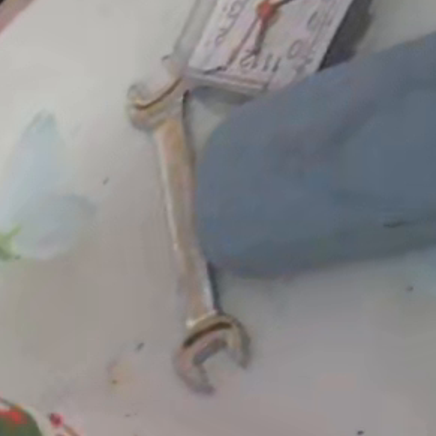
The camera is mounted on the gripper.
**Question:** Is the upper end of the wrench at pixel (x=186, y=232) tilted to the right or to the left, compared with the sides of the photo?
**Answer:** left

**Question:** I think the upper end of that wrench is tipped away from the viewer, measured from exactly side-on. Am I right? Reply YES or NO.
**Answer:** YES

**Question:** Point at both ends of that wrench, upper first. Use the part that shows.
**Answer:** (x=154, y=67) and (x=218, y=390)

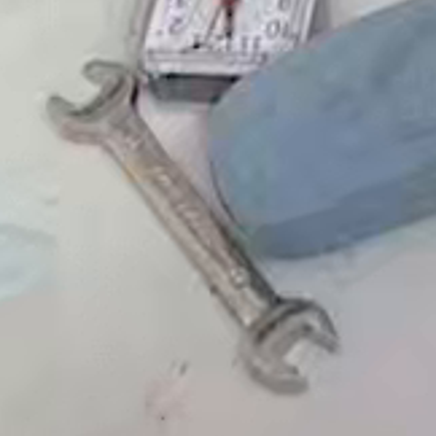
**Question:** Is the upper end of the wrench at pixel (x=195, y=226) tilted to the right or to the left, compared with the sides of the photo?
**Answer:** left

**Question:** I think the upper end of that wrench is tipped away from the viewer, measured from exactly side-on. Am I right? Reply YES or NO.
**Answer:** YES

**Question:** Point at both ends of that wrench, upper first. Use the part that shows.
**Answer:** (x=79, y=74) and (x=313, y=379)

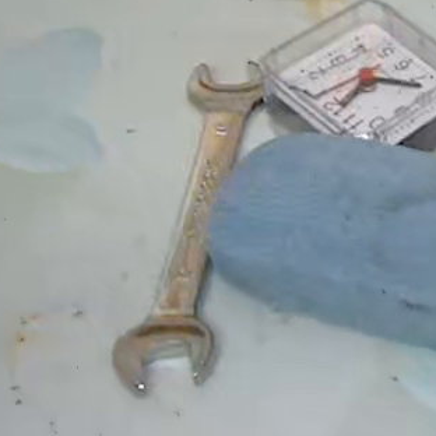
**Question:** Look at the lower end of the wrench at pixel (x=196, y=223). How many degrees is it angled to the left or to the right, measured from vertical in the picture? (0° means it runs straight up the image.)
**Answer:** left by 14 deg

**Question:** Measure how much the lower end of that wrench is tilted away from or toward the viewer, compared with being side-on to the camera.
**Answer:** toward by 47 deg

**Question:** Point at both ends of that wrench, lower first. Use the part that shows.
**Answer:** (x=153, y=395) and (x=237, y=57)

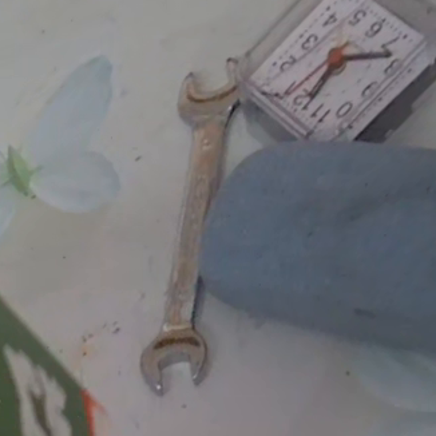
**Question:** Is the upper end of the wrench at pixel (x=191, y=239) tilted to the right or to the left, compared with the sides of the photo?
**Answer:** right

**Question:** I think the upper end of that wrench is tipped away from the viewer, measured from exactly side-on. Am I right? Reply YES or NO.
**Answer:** YES

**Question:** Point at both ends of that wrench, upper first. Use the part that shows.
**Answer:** (x=218, y=61) and (x=168, y=393)

